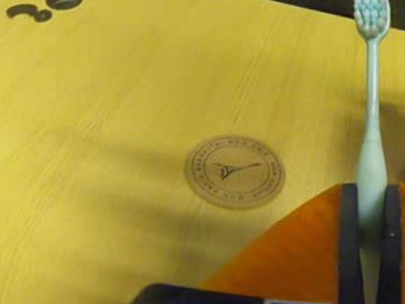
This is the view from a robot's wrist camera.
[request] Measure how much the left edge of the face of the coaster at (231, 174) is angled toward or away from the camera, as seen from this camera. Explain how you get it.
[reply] Normal (right, down, forward): x=0.01, y=-0.59, z=-0.81
Result: 3 deg toward
